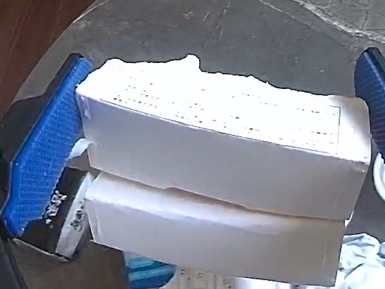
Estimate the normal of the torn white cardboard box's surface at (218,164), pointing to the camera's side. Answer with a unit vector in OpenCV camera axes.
[-0.35, 0.61, -0.71]

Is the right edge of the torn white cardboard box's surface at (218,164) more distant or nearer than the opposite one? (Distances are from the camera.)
nearer

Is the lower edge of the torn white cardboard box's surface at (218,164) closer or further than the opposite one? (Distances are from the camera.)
further

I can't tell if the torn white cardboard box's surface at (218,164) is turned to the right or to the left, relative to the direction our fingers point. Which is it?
left

